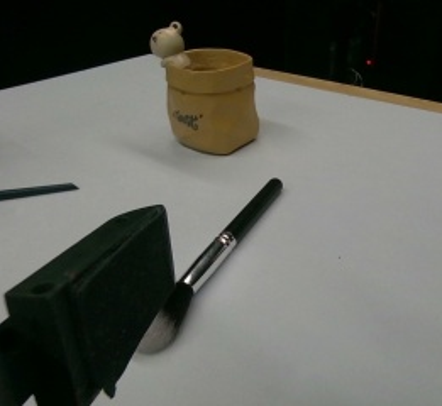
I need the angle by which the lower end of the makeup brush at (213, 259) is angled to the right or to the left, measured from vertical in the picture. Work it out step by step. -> Ends: lower (140, 352); upper (277, 179)
Result: 38° left
